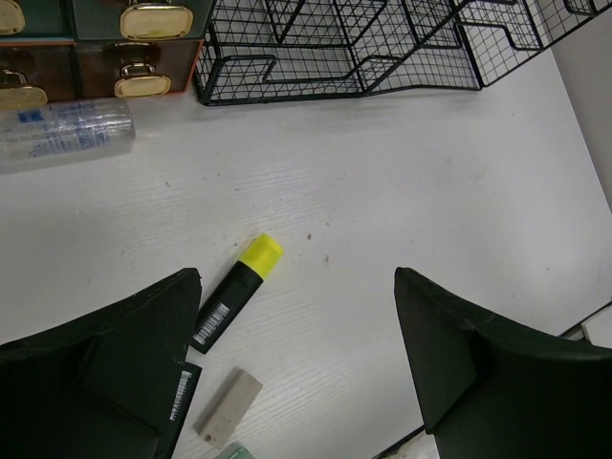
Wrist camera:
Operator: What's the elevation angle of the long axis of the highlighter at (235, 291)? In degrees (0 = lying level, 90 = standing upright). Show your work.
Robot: Ends: upper (274, 240); lower (193, 347)
Axis, lower to upper (right, down, forward): (0.54, -0.74, 0.41)
Up: (0.44, -0.22, -0.87)
Result: 2°
